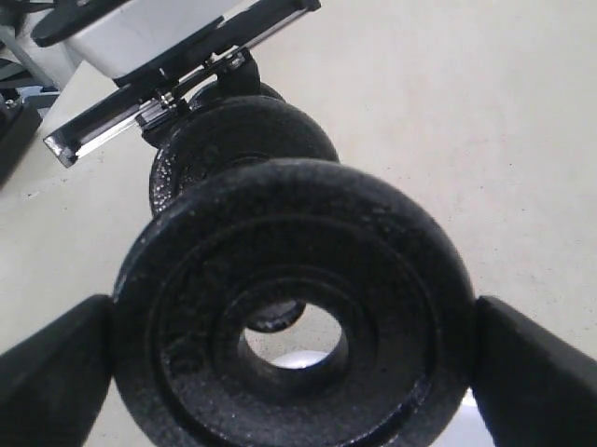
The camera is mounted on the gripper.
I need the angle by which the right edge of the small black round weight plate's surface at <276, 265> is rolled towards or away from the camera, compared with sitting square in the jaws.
2° away
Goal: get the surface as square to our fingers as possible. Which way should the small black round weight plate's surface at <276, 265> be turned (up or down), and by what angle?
turn it 8° down
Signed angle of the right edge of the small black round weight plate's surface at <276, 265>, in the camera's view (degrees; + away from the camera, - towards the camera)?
0
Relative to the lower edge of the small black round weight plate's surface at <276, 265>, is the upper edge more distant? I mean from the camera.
nope
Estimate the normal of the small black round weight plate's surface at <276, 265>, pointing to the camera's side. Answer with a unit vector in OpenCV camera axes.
[0.05, 0.25, -0.97]
